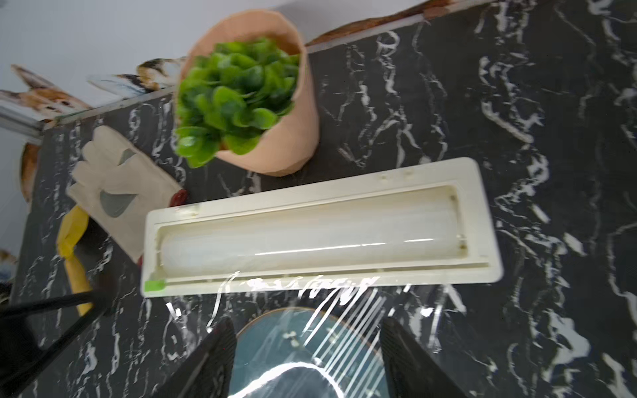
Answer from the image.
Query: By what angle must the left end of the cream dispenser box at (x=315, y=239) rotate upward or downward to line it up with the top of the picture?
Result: Turn it 8 deg up.
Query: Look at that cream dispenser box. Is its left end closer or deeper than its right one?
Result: Deeper.
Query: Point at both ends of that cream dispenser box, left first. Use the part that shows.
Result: (x=140, y=263) and (x=491, y=214)
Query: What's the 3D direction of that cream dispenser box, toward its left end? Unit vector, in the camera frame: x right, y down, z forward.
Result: x=-0.96, y=0.17, z=0.24
